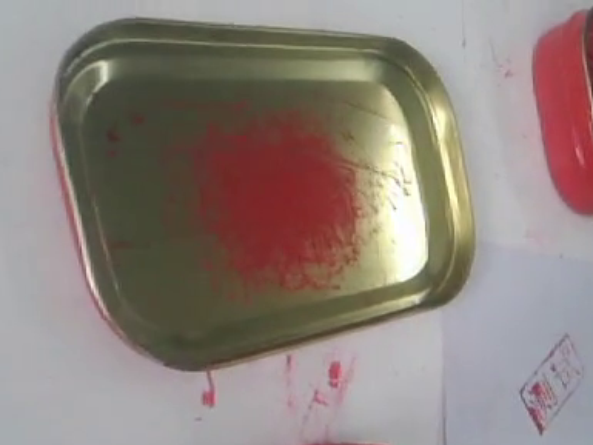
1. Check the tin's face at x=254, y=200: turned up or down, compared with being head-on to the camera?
up
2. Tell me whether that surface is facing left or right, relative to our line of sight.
right
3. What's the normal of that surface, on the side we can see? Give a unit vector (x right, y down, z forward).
(0.62, -0.22, -0.75)
